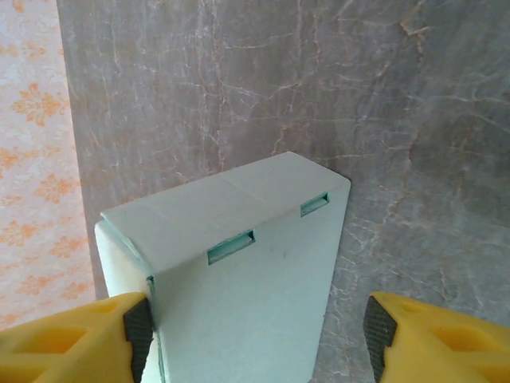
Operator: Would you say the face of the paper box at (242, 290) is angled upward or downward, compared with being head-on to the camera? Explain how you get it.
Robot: Normal (right, down, forward): [0.67, 0.36, -0.65]
Result: Down
